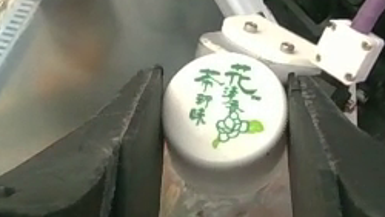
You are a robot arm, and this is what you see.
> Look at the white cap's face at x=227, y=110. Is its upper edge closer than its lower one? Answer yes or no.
no
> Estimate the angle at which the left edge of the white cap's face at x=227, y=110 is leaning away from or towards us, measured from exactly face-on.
3° away
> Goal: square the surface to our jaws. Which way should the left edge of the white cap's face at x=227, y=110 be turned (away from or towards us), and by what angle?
turn it 2° towards us
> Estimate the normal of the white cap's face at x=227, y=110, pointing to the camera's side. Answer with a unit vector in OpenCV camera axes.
(-0.09, -0.49, -0.87)
